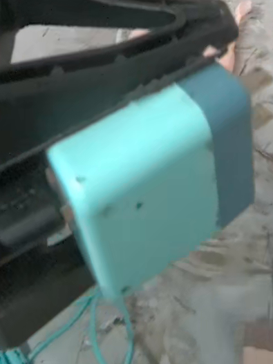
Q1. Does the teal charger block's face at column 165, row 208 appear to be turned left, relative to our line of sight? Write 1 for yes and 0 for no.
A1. 0

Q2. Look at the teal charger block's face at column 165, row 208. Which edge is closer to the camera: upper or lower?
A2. the upper edge

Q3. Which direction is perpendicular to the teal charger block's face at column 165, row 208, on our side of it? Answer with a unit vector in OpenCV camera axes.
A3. [0.49, 0.56, -0.67]

